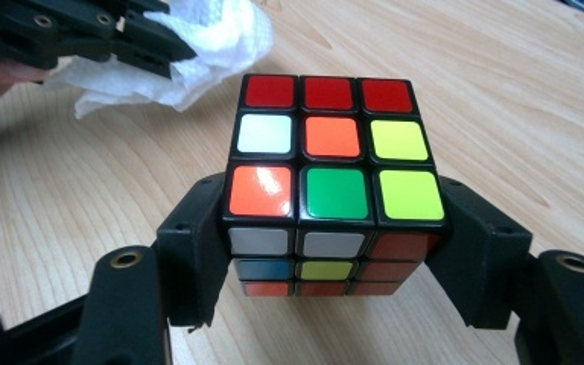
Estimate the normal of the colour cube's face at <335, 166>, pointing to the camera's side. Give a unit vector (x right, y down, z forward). (0.03, -0.51, -0.86)
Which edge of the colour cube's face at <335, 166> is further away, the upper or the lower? Upper
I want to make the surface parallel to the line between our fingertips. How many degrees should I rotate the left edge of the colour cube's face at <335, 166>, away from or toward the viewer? Turn it away from the viewer by 2 degrees
